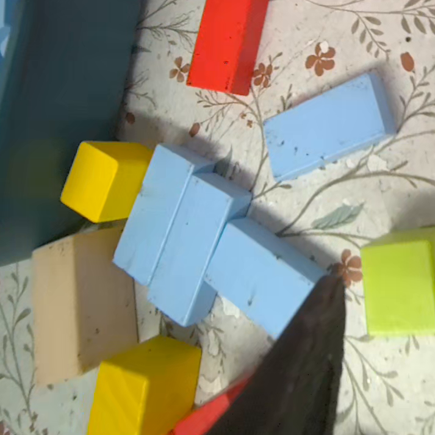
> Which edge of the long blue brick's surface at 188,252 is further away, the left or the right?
Left
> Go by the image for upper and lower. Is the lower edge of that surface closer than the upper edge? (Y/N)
N
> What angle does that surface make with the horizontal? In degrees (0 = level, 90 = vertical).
1 degree
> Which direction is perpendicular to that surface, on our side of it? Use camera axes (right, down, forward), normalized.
[-0.67, 0.09, -0.74]
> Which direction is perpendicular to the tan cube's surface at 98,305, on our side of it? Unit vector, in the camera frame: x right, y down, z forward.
[0.68, -0.20, -0.71]
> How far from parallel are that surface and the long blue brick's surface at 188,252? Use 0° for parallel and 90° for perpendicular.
87 degrees
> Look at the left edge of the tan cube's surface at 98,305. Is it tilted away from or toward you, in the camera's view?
Toward
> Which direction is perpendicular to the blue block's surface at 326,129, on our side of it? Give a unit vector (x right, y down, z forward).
[-0.68, 0.11, -0.73]
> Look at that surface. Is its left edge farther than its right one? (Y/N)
Y
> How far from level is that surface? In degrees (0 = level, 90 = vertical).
2 degrees
